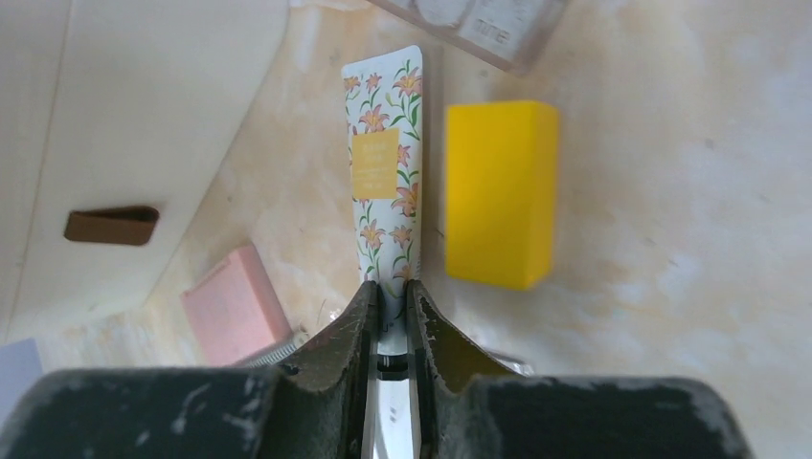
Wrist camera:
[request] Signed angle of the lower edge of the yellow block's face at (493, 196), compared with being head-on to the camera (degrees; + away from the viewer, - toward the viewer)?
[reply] 5
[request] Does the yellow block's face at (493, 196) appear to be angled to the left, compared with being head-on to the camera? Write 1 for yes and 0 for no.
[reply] 1
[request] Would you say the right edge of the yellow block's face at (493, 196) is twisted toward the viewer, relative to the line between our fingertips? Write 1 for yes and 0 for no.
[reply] 1
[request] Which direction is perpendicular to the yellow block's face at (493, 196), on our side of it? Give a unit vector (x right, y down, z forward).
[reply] x=-0.54, y=0.15, z=-0.83
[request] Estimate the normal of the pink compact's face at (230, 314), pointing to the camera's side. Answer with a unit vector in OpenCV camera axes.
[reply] x=-0.53, y=0.17, z=-0.83
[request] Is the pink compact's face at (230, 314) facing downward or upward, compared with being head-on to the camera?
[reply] Down
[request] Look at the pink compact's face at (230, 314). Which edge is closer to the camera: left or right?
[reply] Right
